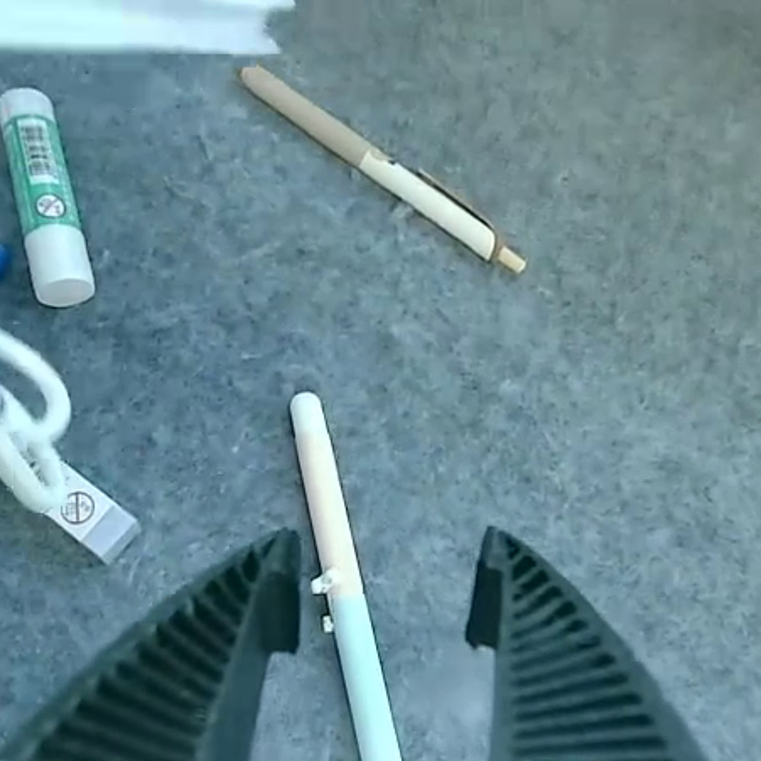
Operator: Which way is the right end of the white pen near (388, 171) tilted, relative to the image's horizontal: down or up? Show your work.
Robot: Ends: right (526, 266); left (241, 69)
Result: down
